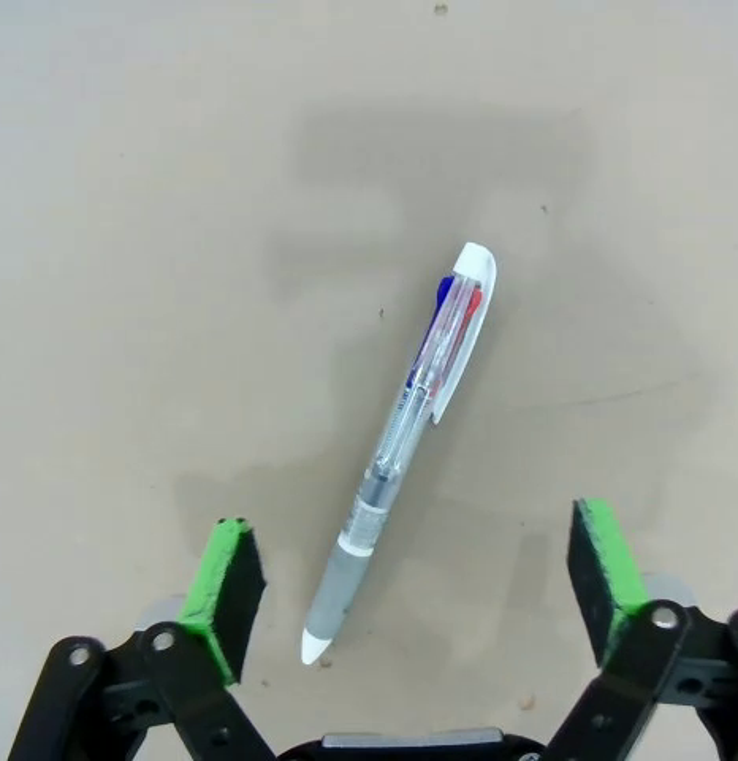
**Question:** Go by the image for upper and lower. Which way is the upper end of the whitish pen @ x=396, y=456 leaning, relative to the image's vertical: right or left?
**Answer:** Right.

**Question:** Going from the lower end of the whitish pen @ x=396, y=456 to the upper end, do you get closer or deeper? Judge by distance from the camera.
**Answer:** Closer.

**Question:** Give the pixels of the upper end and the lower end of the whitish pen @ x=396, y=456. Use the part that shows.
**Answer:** x=491, y=250 and x=300, y=660

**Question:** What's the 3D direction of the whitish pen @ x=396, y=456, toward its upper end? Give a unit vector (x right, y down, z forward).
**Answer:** x=0.39, y=-0.89, z=-0.22

